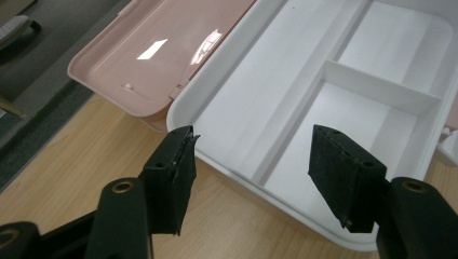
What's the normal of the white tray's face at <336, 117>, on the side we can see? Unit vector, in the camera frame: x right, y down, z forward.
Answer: [-0.16, -0.41, -0.90]
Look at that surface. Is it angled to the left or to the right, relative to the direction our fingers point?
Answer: Left.
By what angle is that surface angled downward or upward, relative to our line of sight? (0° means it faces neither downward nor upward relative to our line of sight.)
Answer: Up by 28 deg.
